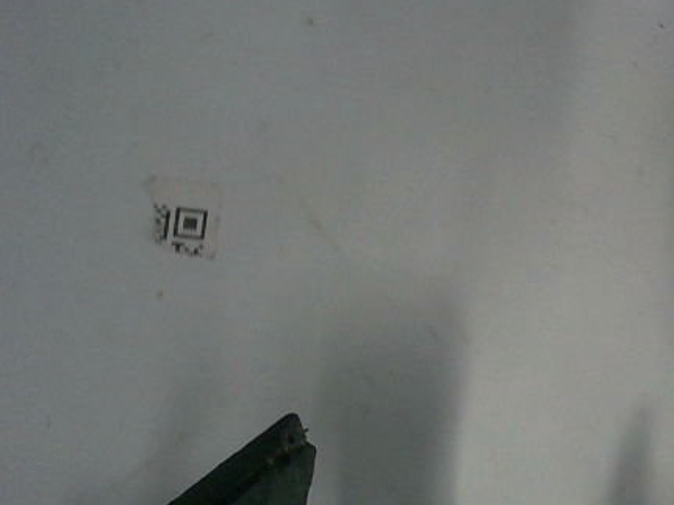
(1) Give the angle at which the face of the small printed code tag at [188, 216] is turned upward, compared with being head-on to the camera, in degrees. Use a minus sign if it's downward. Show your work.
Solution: Normal (right, down, forward): [-0.15, -0.15, -0.98]
Result: 12
